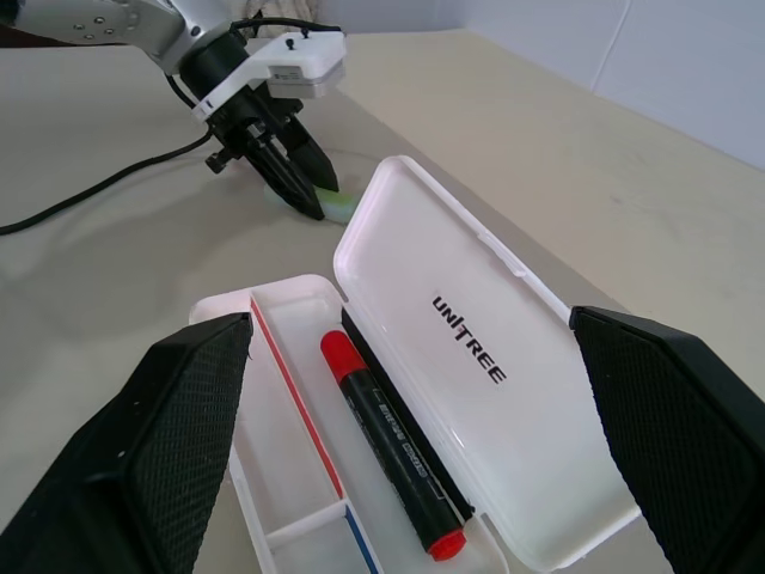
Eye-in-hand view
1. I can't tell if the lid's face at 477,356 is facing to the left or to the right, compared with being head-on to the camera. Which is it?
left
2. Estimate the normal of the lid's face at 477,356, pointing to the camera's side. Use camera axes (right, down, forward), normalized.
[-0.74, -0.01, -0.67]
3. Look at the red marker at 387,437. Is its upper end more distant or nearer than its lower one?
more distant
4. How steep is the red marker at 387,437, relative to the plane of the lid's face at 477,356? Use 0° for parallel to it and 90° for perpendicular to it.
2 degrees
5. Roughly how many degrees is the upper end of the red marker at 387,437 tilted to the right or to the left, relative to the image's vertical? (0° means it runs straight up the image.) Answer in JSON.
{"direction": "left", "degrees": 30}
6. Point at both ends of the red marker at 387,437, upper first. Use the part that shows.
328,333 and 455,555
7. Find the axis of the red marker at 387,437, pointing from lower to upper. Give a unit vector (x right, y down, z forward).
[-0.47, -0.65, 0.59]
